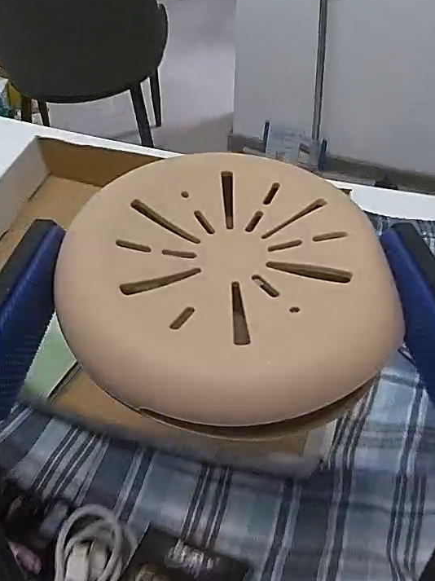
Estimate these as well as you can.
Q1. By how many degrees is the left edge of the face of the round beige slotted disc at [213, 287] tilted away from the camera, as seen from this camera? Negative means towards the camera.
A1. 2

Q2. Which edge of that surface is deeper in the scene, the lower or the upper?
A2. Upper

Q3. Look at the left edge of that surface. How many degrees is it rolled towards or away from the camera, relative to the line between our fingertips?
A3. 1 degree away

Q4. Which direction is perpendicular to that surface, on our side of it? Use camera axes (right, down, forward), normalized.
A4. (-0.02, -0.67, -0.75)

